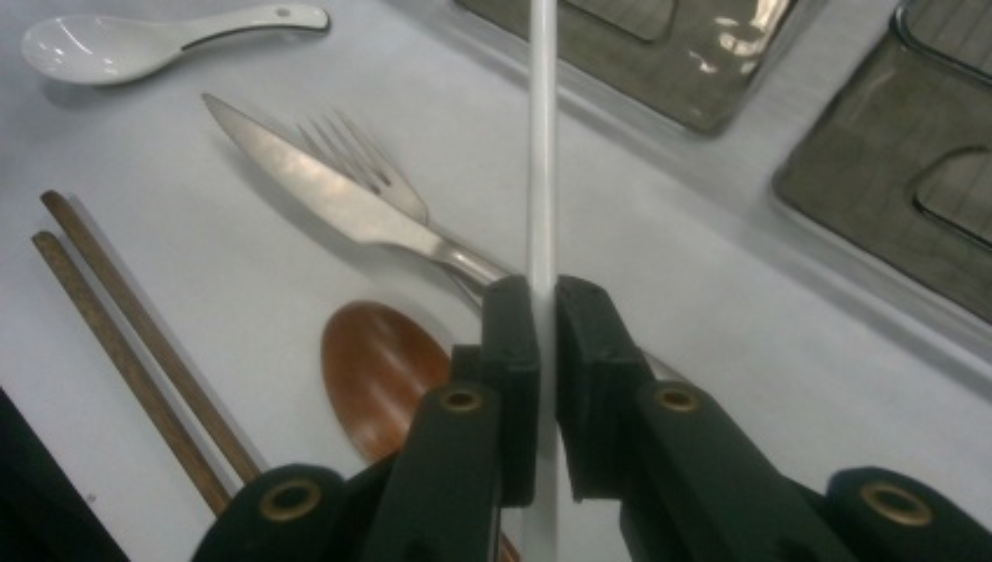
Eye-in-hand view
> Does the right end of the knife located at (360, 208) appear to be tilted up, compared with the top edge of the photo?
no
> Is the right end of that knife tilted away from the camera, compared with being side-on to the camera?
no
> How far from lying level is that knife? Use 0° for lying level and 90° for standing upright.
6°
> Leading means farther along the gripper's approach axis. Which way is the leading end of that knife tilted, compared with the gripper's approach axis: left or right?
left
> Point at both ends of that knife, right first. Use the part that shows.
(499, 288) and (194, 112)
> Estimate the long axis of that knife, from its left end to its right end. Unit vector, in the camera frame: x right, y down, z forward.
[0.86, 0.49, -0.14]
